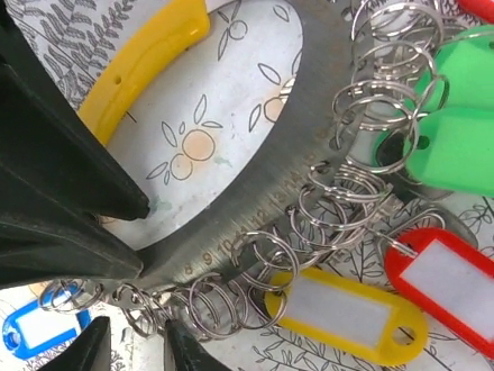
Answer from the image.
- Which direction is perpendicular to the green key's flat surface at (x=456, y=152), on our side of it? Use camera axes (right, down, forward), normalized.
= x=-0.24, y=-0.17, z=-0.96
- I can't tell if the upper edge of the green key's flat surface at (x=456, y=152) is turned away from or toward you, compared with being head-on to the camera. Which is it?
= Away.
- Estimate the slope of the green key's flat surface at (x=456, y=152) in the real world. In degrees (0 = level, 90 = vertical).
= 3 deg.
